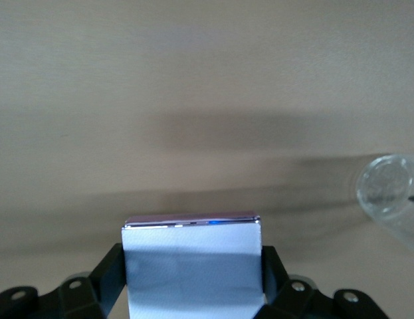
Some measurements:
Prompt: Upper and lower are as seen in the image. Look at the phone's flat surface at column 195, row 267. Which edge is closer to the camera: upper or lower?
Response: Upper

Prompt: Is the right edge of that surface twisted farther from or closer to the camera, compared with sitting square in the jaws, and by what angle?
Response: 0 degrees

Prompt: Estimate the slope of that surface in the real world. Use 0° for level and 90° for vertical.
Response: 12 degrees

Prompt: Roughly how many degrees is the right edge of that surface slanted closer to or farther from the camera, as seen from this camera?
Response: Closer by 4 degrees

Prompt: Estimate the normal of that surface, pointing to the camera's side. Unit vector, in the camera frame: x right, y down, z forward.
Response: x=-0.02, y=0.08, z=-1.00

